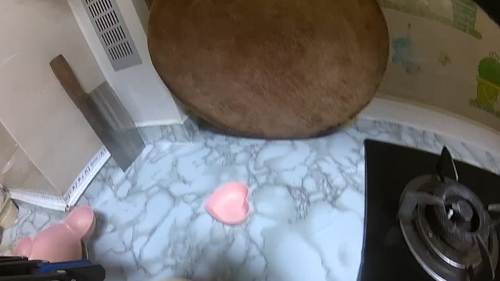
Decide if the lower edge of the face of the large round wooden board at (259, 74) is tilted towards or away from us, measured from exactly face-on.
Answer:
Away
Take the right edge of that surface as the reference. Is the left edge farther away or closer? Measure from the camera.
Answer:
Farther away
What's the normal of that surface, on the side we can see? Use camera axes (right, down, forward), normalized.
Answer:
[-0.17, 0.64, -0.75]
